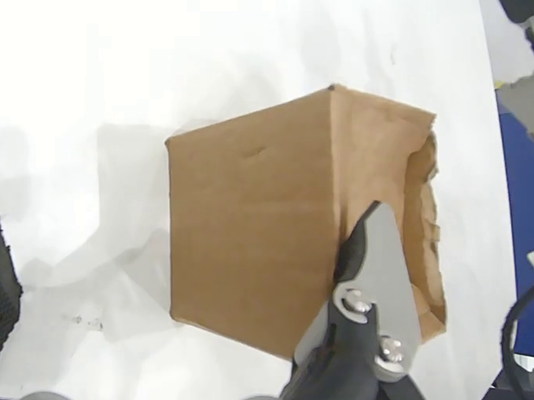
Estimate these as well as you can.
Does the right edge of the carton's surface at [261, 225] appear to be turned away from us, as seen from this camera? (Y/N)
N
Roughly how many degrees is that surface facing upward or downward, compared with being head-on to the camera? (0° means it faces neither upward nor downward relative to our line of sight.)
6° downward.
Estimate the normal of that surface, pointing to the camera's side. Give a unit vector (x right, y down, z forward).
[-0.63, 0.03, -0.78]
